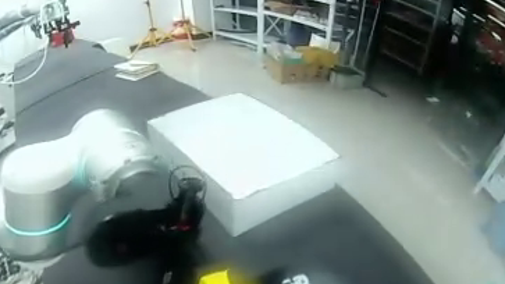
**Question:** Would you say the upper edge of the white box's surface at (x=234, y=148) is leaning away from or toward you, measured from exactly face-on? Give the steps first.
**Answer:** Normal (right, down, forward): [0.05, -0.83, -0.55]
Result: away

